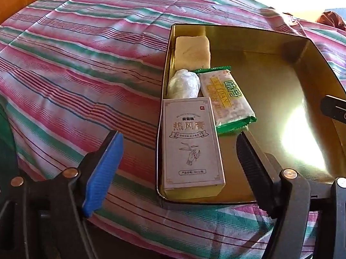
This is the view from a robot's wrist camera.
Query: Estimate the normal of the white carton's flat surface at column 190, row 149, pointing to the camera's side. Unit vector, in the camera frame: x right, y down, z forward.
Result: [-0.02, -0.51, -0.86]
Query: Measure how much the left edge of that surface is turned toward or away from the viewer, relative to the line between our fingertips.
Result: 0°
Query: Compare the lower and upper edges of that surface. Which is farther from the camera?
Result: upper
